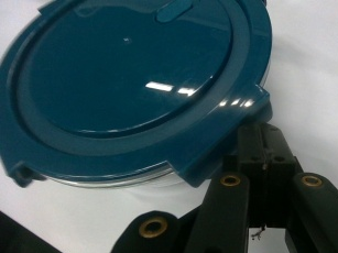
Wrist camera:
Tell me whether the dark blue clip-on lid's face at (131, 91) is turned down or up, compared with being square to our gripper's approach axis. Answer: up
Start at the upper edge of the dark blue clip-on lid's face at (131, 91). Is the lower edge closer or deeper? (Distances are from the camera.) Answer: closer
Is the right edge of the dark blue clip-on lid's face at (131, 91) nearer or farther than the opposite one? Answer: nearer
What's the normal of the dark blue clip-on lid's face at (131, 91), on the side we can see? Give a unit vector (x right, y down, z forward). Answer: (-0.34, -0.40, -0.85)
